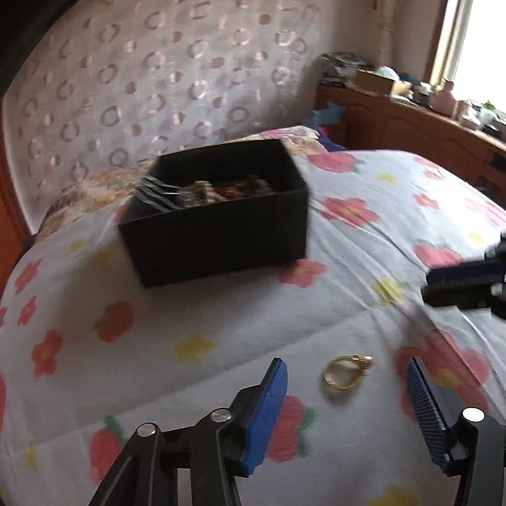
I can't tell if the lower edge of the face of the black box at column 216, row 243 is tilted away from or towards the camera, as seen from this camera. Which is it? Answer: Away.
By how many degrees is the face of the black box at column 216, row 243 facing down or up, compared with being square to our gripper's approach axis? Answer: 38° down.
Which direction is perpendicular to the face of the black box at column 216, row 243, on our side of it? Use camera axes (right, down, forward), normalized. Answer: (0.11, 0.65, -0.75)
